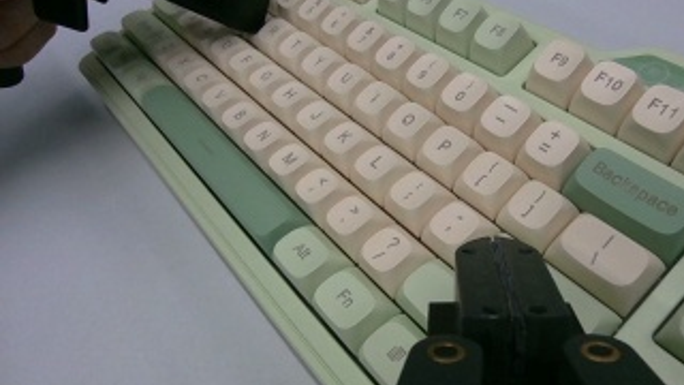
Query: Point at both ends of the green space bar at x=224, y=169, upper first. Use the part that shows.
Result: x=150, y=89 and x=288, y=238
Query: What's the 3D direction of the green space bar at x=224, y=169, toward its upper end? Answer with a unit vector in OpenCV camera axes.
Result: x=-0.54, y=-0.49, z=0.68
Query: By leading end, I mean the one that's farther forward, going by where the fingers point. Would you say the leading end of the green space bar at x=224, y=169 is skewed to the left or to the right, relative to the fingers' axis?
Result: to the left
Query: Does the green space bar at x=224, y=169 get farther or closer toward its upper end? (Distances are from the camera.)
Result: farther
